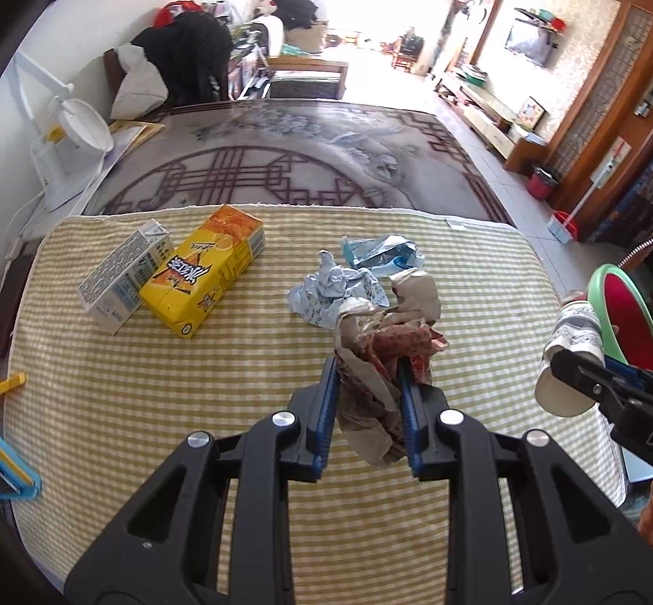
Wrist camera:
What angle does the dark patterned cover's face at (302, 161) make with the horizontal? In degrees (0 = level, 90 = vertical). 0°
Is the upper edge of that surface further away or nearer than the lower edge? further away
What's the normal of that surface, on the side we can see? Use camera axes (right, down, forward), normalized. (0.08, -0.50, -0.86)
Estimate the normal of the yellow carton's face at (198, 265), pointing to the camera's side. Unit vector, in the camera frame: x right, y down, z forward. (0.09, -0.51, -0.86)
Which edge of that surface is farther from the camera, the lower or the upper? upper
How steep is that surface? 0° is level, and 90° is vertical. 0°
